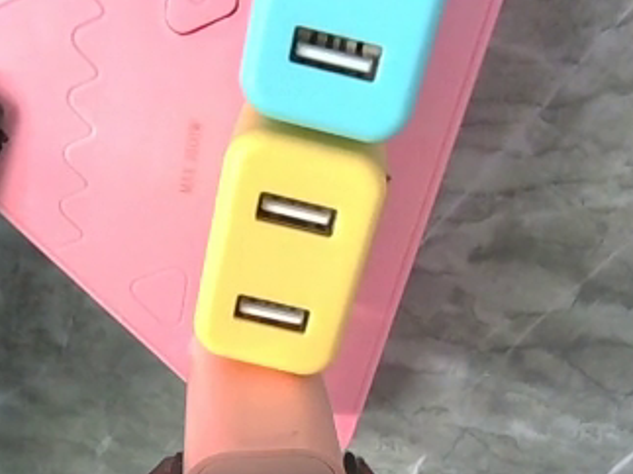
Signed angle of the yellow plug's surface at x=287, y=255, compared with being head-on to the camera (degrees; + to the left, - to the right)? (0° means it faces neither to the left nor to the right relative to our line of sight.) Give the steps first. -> Normal (right, down, forward): x=-0.07, y=0.37, z=-0.93
Result: 6
